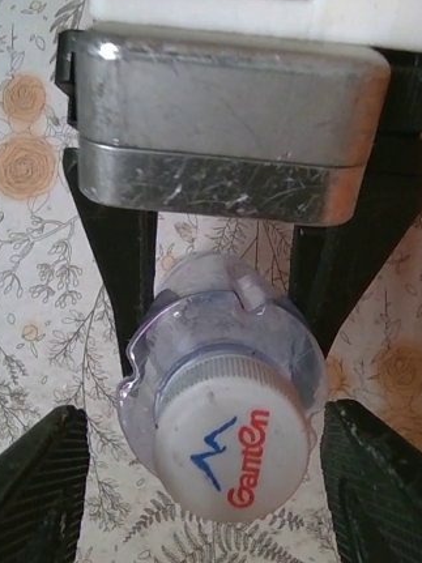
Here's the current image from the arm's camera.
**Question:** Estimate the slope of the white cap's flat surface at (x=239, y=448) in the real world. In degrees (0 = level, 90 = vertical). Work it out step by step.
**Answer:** Normal (right, down, forward): (0.07, 0.19, -0.98)
Up: (-0.03, 0.00, -1.00)
Result: 12°

